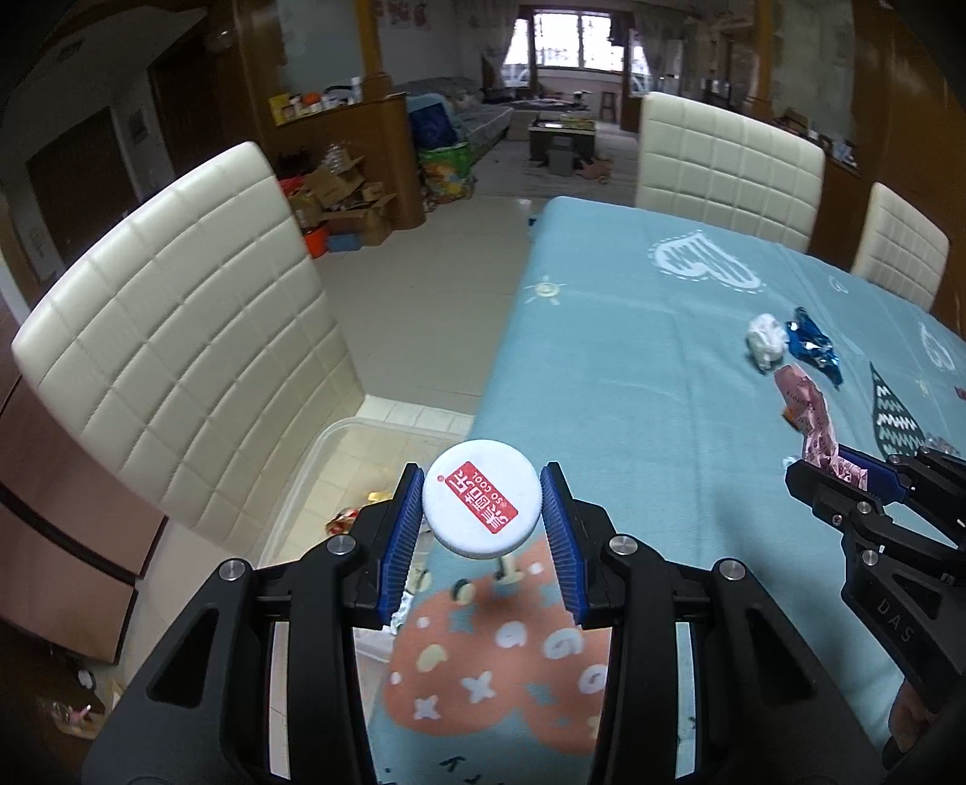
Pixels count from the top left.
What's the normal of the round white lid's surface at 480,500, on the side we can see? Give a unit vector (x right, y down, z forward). [-0.02, -0.52, -0.85]
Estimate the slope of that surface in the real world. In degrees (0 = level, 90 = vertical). 8 degrees
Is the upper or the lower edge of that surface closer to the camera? Lower
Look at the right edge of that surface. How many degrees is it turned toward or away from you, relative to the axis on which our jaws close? 2 degrees toward
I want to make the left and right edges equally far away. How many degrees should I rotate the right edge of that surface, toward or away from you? Turn it 2 degrees away from me
